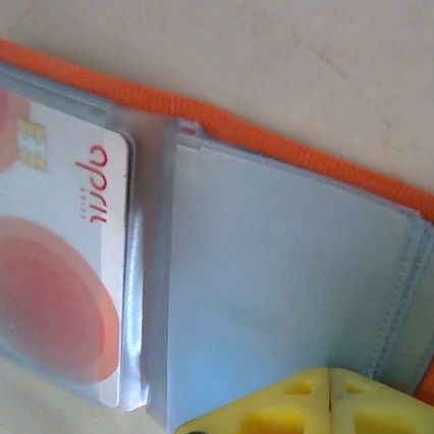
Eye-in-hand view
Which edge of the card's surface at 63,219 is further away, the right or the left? left
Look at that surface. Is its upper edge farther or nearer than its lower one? nearer
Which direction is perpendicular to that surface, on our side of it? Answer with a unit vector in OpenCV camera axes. [-0.59, 0.28, -0.76]
